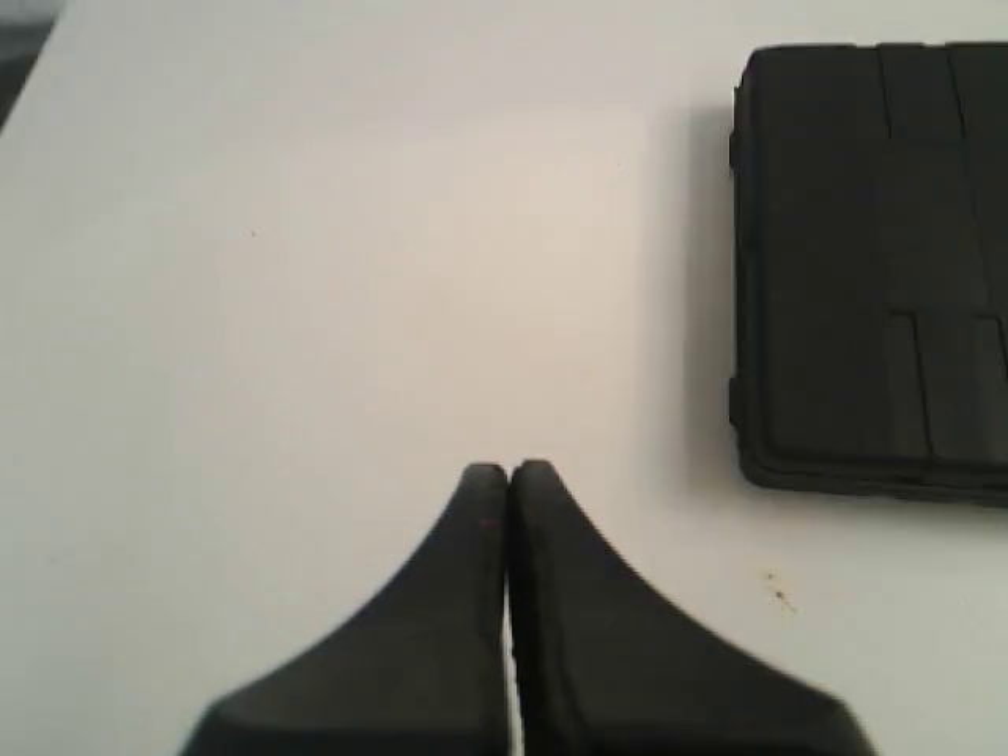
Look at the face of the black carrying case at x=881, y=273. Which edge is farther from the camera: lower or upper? upper
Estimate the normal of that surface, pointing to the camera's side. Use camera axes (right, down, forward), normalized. x=-0.14, y=-0.40, z=-0.90
